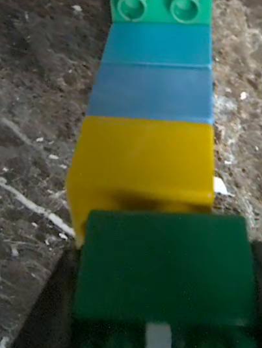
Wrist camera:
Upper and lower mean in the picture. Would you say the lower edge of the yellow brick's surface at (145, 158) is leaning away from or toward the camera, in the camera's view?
toward
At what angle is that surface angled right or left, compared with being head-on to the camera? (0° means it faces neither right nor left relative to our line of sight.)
left by 4 degrees
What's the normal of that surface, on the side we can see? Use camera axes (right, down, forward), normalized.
(-0.08, -0.55, -0.83)
